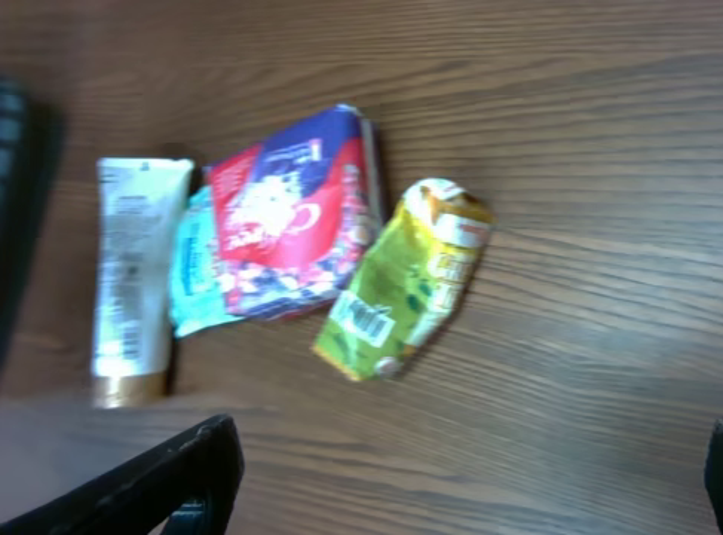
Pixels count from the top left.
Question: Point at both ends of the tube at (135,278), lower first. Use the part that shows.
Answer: (127,406) and (144,153)

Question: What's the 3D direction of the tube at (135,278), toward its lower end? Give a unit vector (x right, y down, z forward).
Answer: x=-0.01, y=0.99, z=-0.11

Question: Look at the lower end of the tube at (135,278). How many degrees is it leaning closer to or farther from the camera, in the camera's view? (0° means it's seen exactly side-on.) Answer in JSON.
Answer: {"direction": "closer", "degrees": 5}

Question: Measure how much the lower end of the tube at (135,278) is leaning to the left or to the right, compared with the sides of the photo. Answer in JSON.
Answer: {"direction": "left", "degrees": 4}

